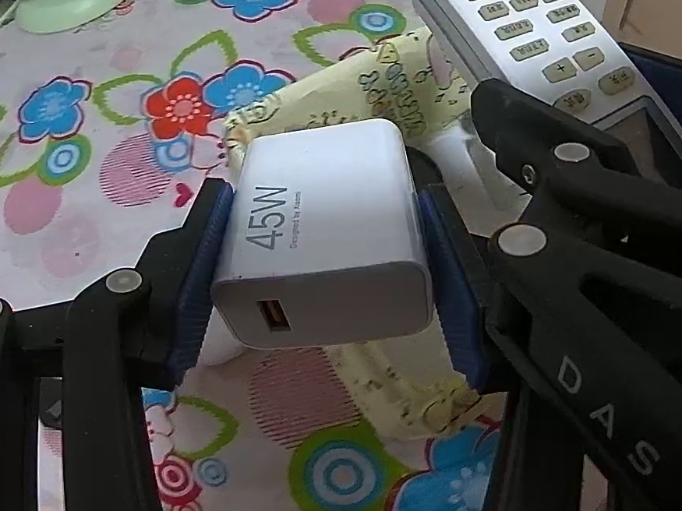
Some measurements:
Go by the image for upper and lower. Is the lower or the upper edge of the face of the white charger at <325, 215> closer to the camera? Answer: The lower edge.
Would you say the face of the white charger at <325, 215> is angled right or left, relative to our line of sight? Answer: Left.
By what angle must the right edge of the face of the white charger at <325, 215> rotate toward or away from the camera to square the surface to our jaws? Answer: Turn it 11° away from the camera.
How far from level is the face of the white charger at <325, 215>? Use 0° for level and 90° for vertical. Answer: 16°.
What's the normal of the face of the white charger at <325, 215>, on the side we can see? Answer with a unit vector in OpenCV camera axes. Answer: (-0.15, -0.64, -0.75)
